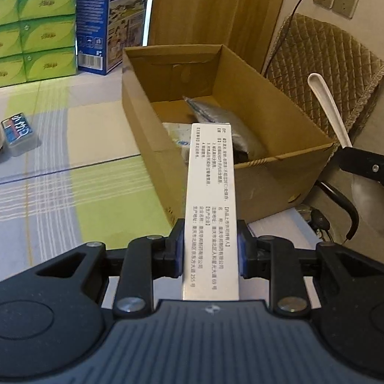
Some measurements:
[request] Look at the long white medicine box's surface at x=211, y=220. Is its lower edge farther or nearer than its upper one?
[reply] Nearer.
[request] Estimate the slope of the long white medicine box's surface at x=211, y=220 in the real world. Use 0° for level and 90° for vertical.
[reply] 12°.
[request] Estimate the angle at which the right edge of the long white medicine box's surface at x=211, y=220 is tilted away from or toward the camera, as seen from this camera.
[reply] Away by 4°.
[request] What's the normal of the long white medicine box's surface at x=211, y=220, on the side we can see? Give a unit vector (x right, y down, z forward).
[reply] (0.00, -0.52, -0.86)
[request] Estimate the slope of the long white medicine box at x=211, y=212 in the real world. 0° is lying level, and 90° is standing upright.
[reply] 9°.
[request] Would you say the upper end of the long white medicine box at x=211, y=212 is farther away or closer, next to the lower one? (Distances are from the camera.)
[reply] Farther away.
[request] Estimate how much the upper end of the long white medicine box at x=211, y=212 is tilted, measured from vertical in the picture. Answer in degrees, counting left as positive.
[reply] 1
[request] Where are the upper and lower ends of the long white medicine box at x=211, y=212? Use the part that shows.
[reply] x=210, y=122 and x=212, y=300
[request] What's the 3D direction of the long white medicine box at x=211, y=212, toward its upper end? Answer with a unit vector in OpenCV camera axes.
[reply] (0.03, -0.86, 0.52)
